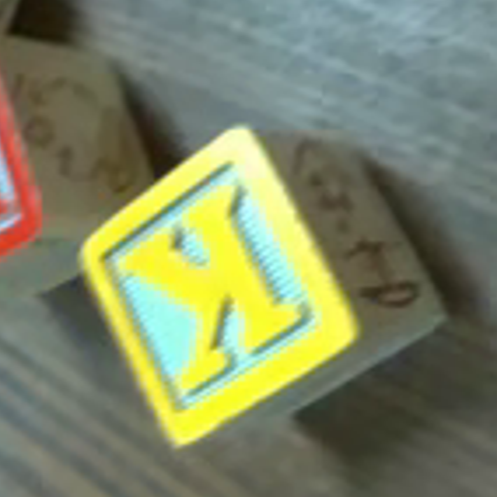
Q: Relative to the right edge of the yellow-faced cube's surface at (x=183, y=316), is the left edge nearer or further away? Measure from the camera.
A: Further away
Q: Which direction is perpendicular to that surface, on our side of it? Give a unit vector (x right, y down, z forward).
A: [-0.49, 0.02, -0.87]
